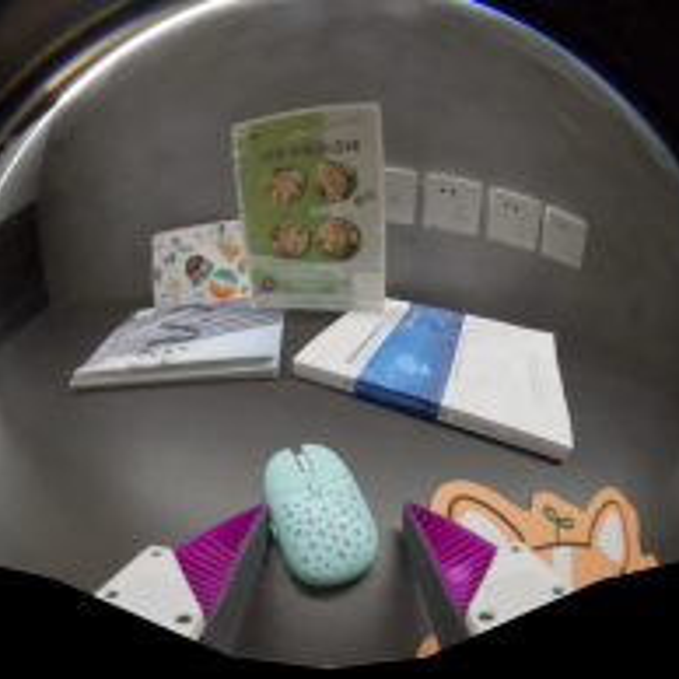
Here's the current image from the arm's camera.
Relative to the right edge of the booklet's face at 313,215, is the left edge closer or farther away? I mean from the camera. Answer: farther away
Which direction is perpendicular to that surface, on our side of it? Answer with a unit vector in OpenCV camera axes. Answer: (-0.21, 0.43, -0.87)
